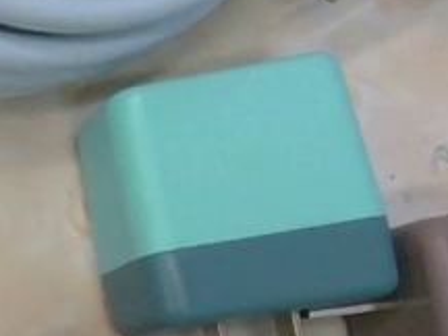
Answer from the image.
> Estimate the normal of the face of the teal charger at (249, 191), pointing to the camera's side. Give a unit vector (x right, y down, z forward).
[0.39, -0.27, -0.88]
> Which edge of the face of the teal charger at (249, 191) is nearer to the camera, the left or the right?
Left.
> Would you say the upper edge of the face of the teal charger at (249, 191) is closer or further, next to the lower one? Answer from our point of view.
Further.
